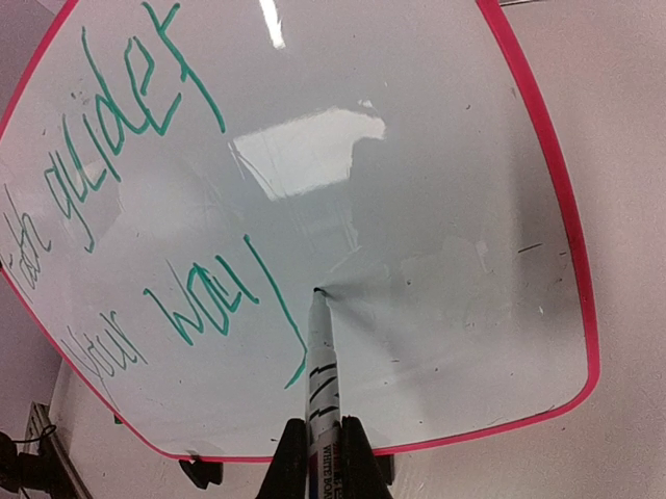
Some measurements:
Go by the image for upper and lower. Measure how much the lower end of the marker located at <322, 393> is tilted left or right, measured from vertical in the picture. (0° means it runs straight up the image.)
2° right
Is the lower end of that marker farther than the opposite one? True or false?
False
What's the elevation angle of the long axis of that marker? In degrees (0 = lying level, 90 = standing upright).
25°
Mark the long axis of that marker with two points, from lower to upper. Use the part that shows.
<326, 498> and <318, 288>
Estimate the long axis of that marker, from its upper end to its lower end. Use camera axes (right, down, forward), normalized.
[0.05, 0.49, -0.87]
